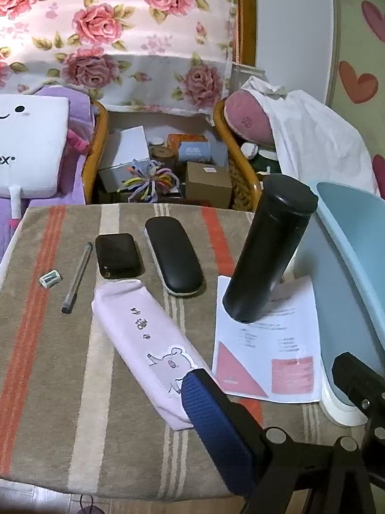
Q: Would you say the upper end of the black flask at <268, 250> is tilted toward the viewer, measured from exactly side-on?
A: yes
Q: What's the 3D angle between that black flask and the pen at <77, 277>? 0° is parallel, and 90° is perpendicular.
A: 89°
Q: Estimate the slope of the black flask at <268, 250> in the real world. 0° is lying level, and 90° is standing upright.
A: 88°
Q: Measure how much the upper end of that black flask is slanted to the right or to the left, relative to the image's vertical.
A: right by 23°
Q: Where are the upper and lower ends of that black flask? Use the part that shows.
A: <294, 178> and <234, 319>
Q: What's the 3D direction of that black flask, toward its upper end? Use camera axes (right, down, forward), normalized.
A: x=0.19, y=-0.71, z=-0.68
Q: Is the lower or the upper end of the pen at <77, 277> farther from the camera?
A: upper
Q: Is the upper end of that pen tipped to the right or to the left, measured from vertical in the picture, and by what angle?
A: right by 20°
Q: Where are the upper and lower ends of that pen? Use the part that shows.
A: <90, 242> and <64, 313>
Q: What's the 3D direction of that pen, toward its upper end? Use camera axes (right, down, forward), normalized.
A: x=0.02, y=-0.70, z=0.72
